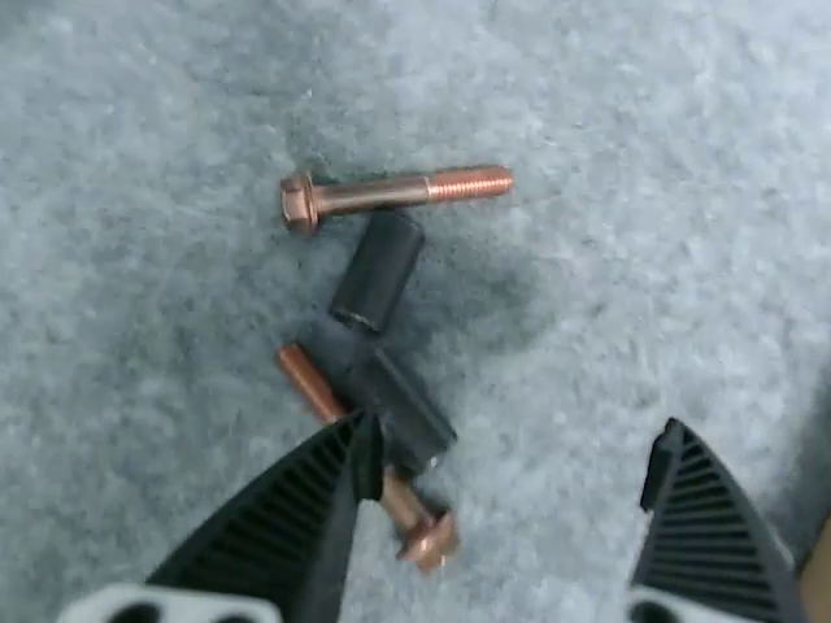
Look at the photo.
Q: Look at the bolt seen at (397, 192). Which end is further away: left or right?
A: Right
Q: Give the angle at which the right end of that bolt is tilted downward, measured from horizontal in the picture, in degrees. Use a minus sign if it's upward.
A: -7
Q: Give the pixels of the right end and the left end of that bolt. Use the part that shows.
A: (512, 178) and (281, 206)
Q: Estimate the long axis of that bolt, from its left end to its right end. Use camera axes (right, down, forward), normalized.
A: [0.95, -0.17, 0.24]
